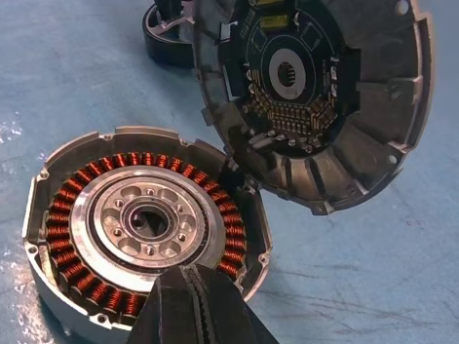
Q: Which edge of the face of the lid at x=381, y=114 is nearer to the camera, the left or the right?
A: Right.
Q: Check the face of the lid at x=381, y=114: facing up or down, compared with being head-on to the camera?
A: Down.
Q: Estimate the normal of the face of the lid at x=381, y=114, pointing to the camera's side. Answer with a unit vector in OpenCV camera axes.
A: [-0.85, 0.32, -0.41]
